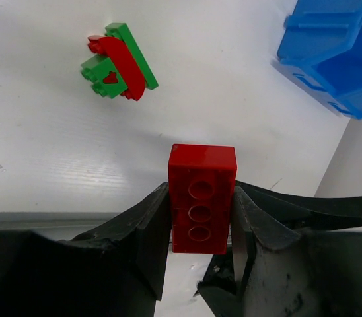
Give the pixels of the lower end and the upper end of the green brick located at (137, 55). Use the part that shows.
(156, 87) and (116, 20)
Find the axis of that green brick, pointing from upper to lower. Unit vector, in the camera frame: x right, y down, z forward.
(0.43, 0.65, 0.63)
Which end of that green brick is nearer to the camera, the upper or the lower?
upper
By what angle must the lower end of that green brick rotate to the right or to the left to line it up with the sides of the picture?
turn it left by 31 degrees
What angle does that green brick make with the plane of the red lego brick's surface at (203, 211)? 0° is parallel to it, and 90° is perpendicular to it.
12 degrees
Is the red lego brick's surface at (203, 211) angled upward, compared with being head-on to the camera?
no
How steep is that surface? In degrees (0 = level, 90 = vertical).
39 degrees
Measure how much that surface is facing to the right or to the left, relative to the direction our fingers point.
right by 2 degrees
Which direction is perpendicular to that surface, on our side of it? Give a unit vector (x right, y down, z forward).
(-0.08, 0.54, -0.84)
